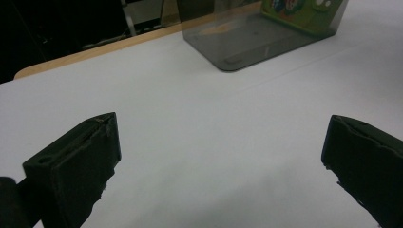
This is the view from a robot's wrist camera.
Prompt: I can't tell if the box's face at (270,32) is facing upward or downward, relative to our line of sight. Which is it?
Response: downward

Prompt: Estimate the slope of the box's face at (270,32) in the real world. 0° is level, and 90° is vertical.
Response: 90°

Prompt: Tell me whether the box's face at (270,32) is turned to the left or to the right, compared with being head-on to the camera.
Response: to the right

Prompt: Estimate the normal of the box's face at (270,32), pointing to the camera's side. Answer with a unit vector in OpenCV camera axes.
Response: [0.44, 0.58, -0.68]

